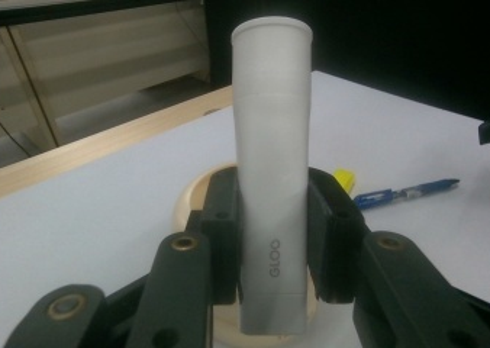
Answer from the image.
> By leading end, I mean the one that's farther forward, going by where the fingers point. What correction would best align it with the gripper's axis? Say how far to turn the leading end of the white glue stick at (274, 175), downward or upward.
turn it 75° downward
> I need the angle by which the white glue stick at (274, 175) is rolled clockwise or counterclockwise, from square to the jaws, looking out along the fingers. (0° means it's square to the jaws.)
1° counterclockwise
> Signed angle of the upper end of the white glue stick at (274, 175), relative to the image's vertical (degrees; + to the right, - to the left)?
-1
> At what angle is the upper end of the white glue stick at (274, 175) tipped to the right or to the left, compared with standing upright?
7° to the left
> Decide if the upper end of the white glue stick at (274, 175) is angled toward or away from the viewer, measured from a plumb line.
away from the viewer
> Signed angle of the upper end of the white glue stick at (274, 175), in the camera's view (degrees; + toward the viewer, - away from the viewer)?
4
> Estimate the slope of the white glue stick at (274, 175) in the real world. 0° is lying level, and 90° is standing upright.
55°
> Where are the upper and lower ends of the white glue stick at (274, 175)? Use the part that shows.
(271, 17) and (276, 335)
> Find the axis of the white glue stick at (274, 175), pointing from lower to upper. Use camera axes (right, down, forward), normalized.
(-0.02, -1.00, -0.05)
